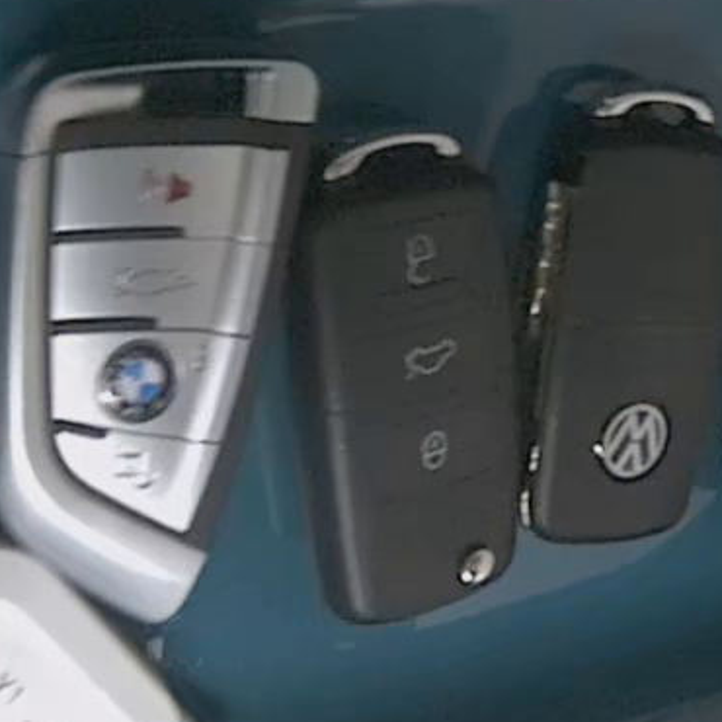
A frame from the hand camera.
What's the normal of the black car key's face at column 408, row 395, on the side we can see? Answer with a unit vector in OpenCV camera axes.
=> [0.37, 0.32, -0.87]
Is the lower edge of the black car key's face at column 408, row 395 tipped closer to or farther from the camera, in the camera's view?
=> farther from the camera
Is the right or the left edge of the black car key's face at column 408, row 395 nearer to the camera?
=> the left edge
